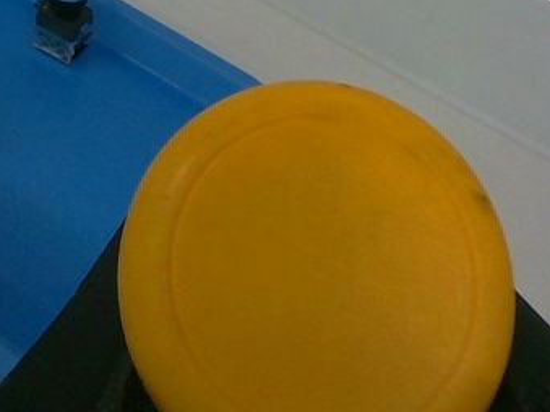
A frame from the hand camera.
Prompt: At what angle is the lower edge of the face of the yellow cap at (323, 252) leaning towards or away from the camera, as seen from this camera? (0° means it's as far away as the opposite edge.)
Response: Towards by 4°

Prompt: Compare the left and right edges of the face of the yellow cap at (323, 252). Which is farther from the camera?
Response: Right

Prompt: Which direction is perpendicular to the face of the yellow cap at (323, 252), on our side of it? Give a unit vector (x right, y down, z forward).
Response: (0.08, -0.14, -0.99)

